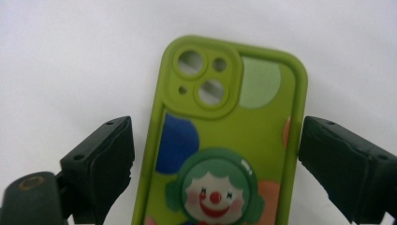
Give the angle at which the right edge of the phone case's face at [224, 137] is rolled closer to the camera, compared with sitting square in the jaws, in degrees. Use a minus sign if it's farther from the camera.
-1
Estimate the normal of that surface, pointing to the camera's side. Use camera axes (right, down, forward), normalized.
x=0.03, y=-0.04, z=-1.00
